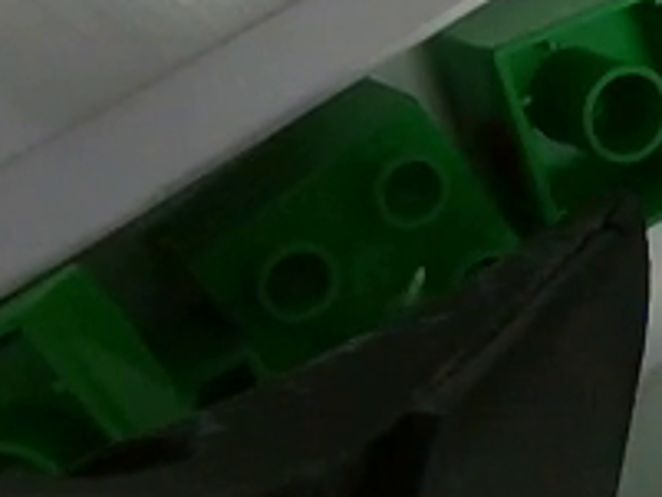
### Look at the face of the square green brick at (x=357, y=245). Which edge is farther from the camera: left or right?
right

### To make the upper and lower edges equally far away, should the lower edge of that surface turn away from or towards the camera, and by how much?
turn it towards the camera by 7 degrees

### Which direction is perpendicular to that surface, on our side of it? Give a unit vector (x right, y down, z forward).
(0.34, 0.11, -0.93)

